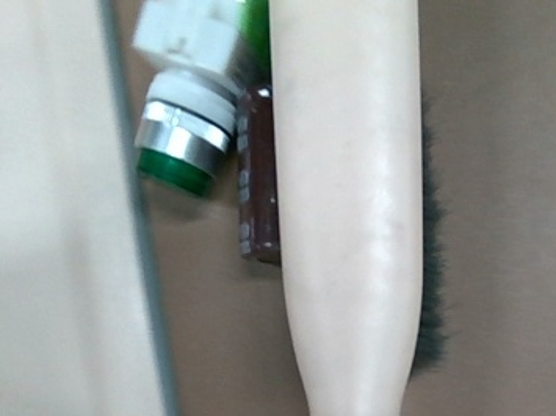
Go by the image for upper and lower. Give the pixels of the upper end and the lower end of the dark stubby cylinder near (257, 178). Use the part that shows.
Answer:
(255, 84) and (259, 264)
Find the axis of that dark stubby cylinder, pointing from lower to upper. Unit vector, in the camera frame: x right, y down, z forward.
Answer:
(0.00, -0.99, 0.15)
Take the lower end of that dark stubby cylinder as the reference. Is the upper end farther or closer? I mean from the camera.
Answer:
Farther.
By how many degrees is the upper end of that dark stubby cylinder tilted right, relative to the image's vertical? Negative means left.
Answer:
-1
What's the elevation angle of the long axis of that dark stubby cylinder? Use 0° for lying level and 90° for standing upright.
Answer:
3°.
